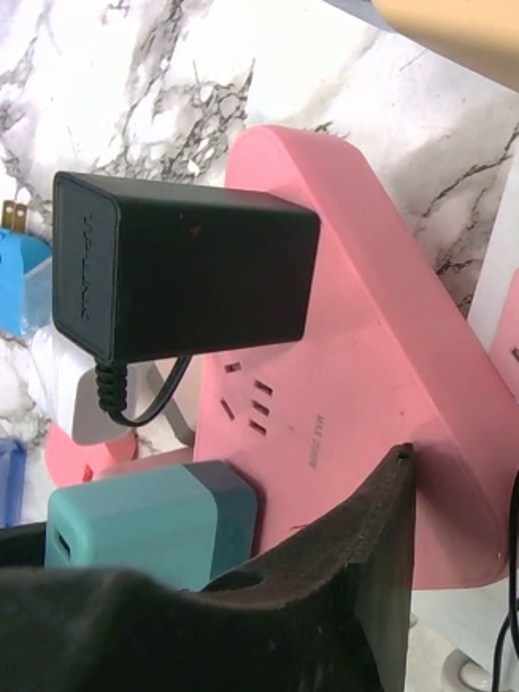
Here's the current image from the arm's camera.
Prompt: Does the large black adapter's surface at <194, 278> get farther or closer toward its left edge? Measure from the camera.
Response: Closer.

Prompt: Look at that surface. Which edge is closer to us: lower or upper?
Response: Upper.

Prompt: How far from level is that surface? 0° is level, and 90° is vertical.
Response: 86 degrees.

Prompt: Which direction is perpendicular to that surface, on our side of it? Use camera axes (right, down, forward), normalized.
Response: x=0.57, y=0.31, z=-0.76

